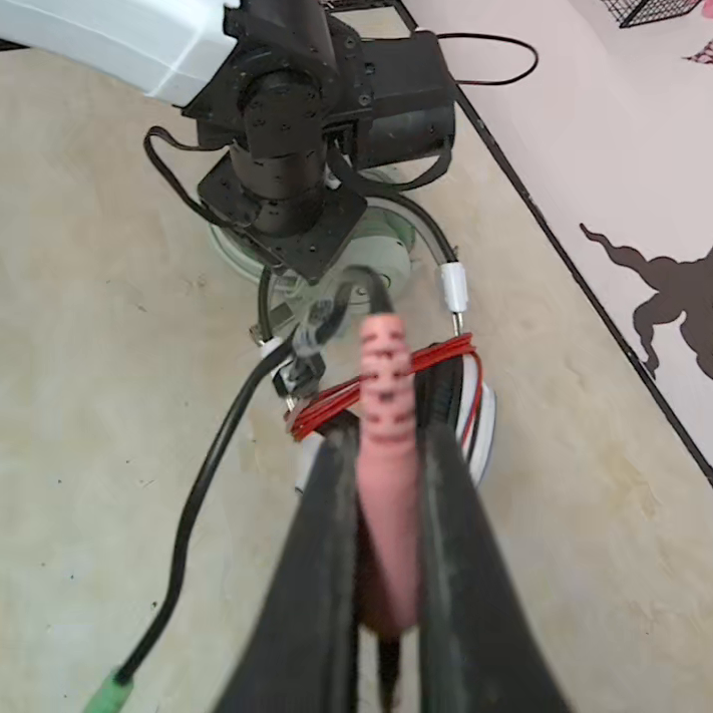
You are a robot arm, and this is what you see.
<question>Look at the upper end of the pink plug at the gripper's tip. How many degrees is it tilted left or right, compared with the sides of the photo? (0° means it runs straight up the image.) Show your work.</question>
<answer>Ends: upper x=385, y=314; lower x=393, y=638
Result: 1° left</answer>
